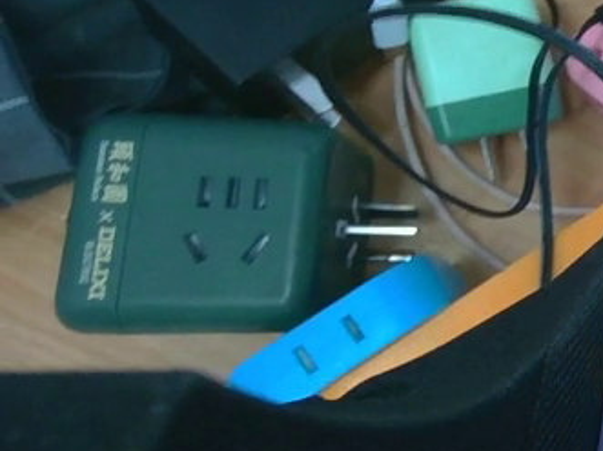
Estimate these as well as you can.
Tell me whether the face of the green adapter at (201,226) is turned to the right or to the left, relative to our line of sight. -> Left.
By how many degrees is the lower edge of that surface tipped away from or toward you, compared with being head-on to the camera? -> 7 deg toward.
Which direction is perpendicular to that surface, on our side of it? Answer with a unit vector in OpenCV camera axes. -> (-0.30, -0.11, -0.95)
